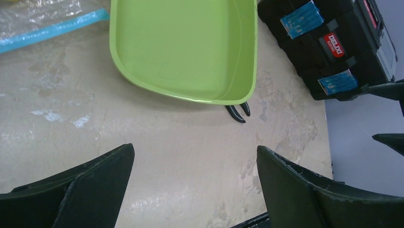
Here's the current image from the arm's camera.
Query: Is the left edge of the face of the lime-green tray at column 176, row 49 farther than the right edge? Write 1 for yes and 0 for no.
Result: 0
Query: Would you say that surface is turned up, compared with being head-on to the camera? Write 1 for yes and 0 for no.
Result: 1
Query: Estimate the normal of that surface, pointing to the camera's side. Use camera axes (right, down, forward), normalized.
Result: (0.56, -0.11, -0.82)
